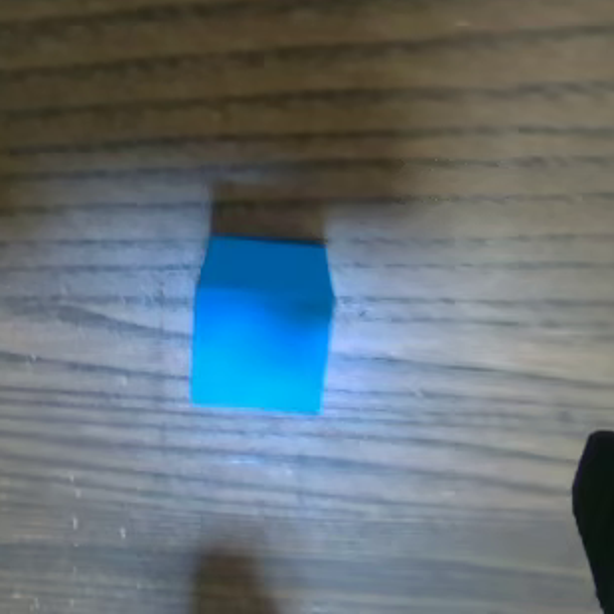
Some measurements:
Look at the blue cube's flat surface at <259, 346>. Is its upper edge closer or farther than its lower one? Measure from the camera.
Closer
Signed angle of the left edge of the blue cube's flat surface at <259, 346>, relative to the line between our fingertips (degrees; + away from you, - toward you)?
1
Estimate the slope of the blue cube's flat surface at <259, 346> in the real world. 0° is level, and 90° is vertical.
2°
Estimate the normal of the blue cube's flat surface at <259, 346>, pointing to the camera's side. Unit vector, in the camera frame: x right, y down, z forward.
(0.03, 0.38, -0.93)
